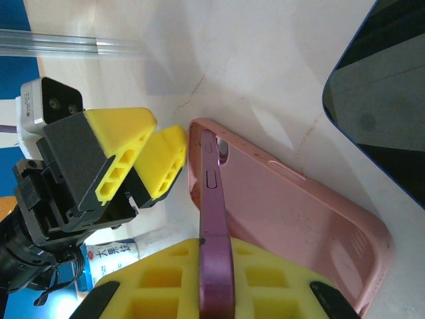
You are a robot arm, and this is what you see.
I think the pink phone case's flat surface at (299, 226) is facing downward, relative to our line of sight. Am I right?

Yes.

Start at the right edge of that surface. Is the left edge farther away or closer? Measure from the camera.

Farther away.

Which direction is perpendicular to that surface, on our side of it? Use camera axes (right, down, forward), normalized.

[-0.85, 0.17, -0.50]

